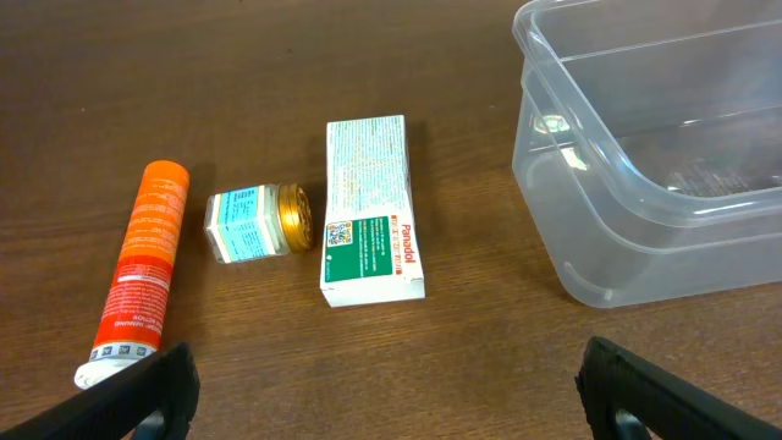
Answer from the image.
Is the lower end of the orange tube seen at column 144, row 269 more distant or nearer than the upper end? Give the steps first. Ends: lower column 115, row 388; upper column 170, row 161
Axis, upper to lower (right, down, forward): (0.15, 0.80, -0.58)
Result: nearer
